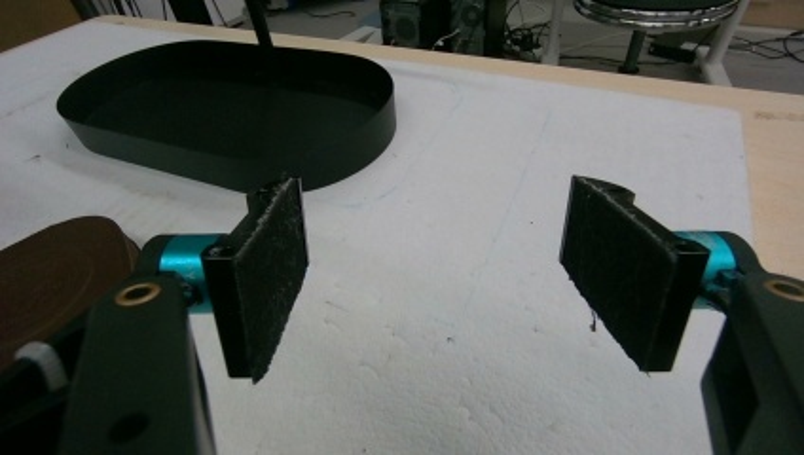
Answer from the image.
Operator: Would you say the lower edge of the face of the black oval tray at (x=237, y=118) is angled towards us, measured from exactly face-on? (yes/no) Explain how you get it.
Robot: Normal (right, down, forward): (-0.09, -0.69, -0.72)
Result: Yes.
